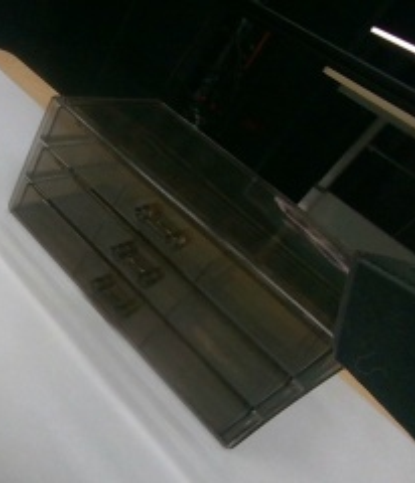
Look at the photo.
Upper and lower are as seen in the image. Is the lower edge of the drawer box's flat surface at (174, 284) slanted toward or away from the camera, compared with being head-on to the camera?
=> away from the camera
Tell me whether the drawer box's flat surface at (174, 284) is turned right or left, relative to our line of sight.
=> left
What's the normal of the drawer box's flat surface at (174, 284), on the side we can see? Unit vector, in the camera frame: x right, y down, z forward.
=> [-0.42, 0.22, -0.88]
